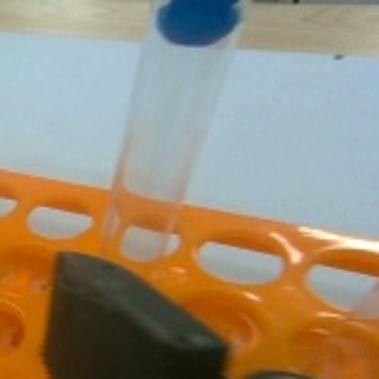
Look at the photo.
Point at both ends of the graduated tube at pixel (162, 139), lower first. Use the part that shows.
(129, 259) and (200, 0)
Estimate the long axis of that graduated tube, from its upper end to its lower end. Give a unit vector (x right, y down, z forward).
[-0.20, 0.75, 0.63]
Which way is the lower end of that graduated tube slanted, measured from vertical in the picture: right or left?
left
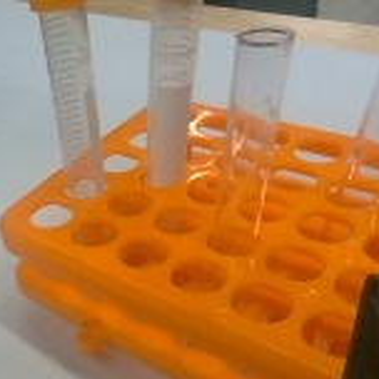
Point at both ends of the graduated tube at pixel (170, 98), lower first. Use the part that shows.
(164, 186) and (177, 0)
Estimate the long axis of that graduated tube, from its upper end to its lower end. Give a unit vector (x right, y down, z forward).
[-0.07, 0.83, 0.56]
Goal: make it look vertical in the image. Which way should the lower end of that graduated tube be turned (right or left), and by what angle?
turn it 4 degrees right
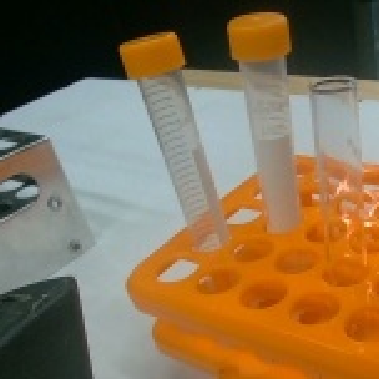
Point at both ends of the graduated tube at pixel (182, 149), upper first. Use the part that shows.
(146, 36) and (213, 250)
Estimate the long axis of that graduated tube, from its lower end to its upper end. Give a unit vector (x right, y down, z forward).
[-0.27, -0.90, -0.35]
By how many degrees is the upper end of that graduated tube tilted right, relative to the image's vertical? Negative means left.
-17
